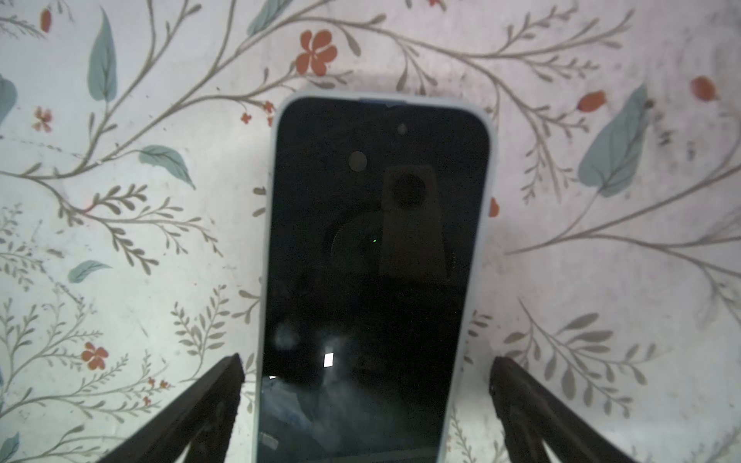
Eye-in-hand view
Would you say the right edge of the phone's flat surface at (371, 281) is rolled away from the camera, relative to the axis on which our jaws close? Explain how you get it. Normal (right, down, forward): [-0.15, 0.15, -0.98]
Line between the fingertips: [1.00, 0.00, 0.02]
Result: no
